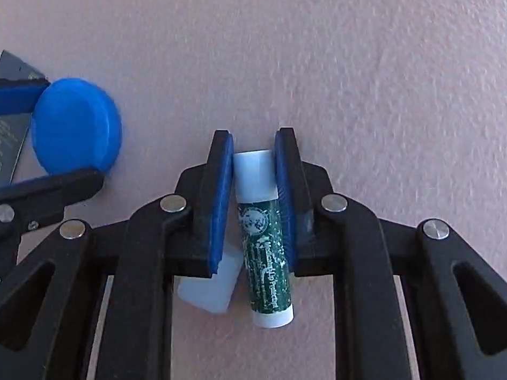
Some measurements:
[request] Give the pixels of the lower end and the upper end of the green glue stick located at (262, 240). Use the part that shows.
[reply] (274, 327) and (252, 151)
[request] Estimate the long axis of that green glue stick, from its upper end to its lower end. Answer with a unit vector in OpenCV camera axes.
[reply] (0.11, 0.99, 0.05)
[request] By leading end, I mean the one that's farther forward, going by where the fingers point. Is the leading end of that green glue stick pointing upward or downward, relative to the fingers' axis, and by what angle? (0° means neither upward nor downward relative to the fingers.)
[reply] 55 degrees up
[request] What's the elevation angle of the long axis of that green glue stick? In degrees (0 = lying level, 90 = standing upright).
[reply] 1 degree
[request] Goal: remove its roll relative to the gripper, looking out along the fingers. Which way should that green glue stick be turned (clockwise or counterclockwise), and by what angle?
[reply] Turn it 8 degrees CW
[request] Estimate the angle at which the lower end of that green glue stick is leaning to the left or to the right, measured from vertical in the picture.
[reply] 7 degrees right
